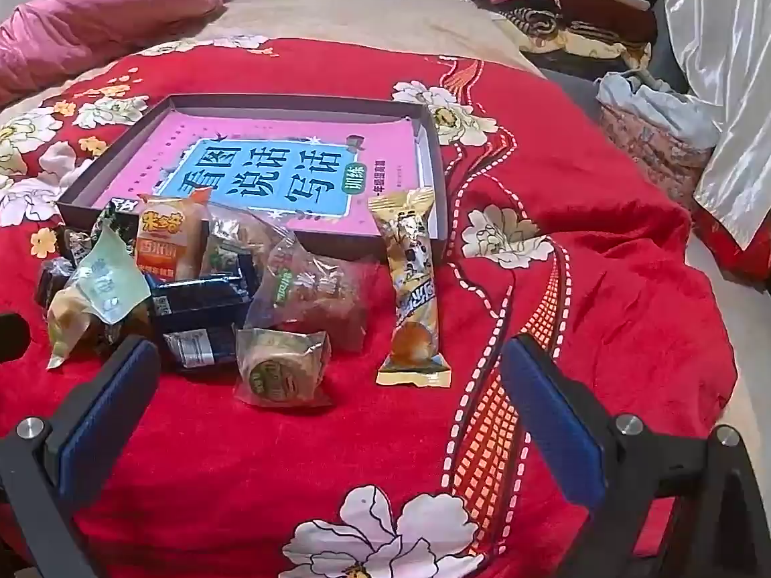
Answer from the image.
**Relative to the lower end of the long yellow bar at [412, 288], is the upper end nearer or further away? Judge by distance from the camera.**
further away

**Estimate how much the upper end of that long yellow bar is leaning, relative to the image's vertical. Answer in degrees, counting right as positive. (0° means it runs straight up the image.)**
-4

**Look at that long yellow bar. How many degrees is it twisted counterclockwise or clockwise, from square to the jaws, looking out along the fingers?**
counterclockwise by 1°

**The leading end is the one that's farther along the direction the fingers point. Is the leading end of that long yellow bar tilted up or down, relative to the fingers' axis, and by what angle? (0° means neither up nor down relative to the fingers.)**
up by 52°

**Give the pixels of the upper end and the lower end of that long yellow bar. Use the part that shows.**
[403, 188] and [418, 388]

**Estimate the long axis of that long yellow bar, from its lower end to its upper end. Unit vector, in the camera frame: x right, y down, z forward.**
[-0.06, -0.97, 0.23]

